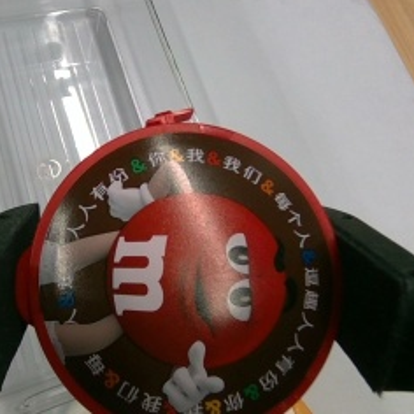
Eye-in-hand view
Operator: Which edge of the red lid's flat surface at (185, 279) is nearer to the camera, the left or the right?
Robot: the left edge
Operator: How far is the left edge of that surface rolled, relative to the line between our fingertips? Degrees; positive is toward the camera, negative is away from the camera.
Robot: 2
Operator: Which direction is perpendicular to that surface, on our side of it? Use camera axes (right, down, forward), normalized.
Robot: (0.22, -0.03, -0.98)
